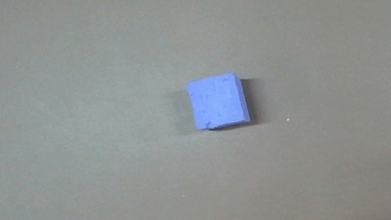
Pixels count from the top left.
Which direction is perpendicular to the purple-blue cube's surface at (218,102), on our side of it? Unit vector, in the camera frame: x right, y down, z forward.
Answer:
x=-0.26, y=-0.05, z=-0.96
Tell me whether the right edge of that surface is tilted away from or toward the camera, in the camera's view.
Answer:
toward
